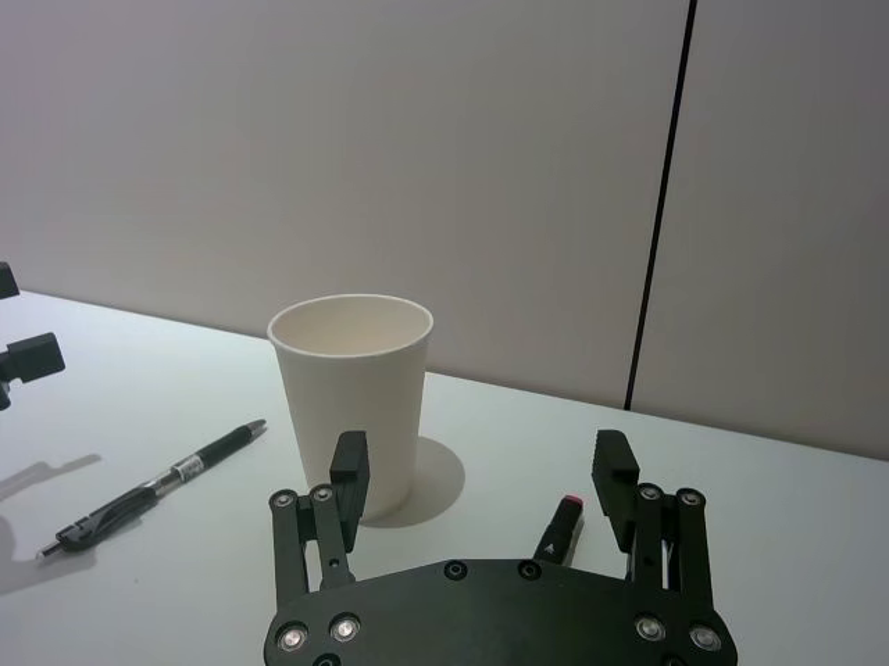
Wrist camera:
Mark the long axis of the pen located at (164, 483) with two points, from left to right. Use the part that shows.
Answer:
(39, 561) and (264, 420)
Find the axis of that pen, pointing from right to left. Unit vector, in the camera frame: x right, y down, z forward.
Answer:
(-0.49, 0.34, -0.80)
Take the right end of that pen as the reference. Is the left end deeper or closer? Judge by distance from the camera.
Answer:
Closer
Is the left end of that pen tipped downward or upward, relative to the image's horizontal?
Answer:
Downward
